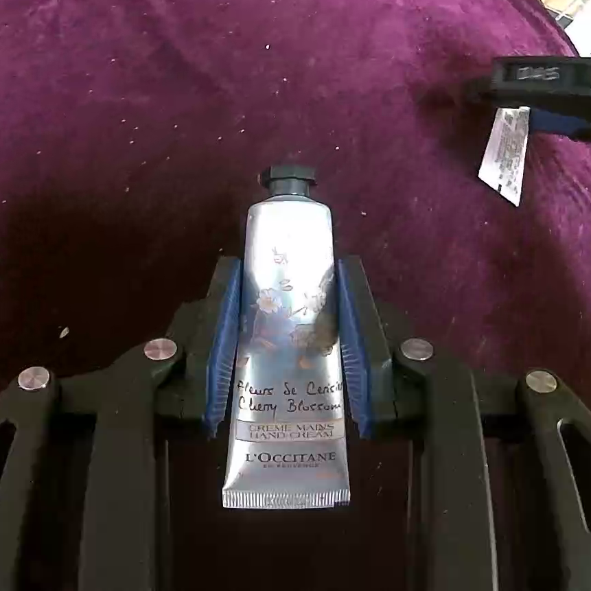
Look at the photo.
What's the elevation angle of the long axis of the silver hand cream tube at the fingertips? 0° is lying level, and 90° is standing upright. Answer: 0°
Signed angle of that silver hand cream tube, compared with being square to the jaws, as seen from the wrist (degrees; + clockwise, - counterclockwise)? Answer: 1
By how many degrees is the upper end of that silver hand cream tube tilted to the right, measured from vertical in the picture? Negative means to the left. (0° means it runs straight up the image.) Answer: 1
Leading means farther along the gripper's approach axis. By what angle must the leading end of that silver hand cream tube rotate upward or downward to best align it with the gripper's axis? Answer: turn it down by 46°
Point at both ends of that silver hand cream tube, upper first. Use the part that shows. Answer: (288, 166) and (284, 509)
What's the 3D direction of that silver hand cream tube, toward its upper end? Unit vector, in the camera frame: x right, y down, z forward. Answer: x=0.00, y=-0.98, z=0.18
